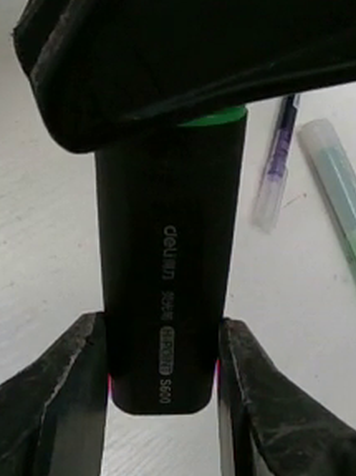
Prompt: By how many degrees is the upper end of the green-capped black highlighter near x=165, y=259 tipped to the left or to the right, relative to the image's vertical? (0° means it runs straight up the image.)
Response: 2 deg to the right

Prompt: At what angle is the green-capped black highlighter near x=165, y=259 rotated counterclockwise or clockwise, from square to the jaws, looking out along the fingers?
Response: 3 deg clockwise

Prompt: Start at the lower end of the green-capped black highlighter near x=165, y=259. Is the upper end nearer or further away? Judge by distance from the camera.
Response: Nearer

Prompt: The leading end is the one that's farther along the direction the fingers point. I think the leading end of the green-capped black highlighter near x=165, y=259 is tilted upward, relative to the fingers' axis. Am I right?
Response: Yes

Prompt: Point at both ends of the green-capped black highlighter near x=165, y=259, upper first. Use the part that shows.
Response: x=171, y=102 and x=160, y=415

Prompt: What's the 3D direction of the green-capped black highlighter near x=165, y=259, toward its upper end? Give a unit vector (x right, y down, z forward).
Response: x=0.04, y=-0.90, z=-0.44

